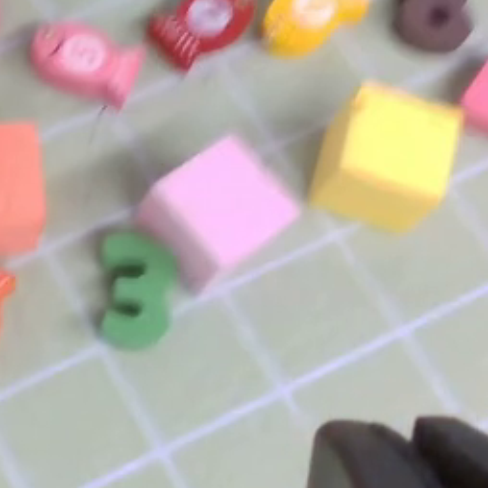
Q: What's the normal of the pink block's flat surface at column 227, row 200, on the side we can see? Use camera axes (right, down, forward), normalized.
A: (0.26, -0.36, -0.89)
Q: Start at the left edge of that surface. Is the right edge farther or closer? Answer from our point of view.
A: farther
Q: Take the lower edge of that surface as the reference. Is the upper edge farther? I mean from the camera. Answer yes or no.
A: yes
